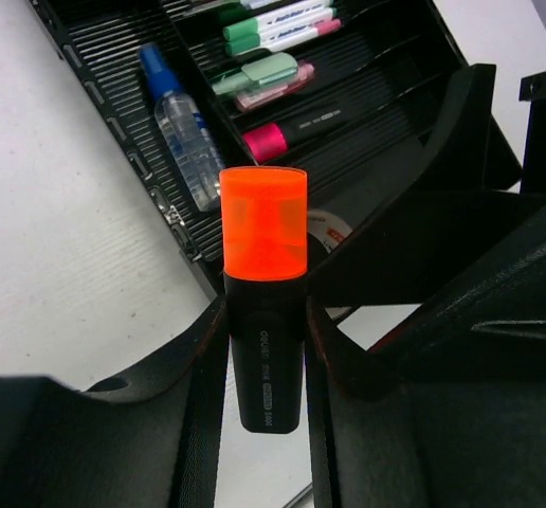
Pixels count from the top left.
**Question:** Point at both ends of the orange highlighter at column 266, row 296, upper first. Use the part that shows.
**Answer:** column 264, row 166 and column 268, row 434

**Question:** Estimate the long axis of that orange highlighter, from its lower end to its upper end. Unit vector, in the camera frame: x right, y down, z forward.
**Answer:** (-0.01, -0.92, -0.38)

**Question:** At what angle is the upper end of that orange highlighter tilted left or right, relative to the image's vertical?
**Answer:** Left by 1 deg

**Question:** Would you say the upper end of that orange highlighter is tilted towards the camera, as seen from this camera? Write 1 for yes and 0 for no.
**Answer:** 1

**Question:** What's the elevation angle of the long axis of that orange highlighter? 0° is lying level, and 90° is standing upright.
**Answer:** 29 deg

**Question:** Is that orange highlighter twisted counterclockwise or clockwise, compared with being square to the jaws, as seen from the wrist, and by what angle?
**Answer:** 0 deg

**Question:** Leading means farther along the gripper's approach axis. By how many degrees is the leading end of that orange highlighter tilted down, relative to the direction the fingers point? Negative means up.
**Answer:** -65

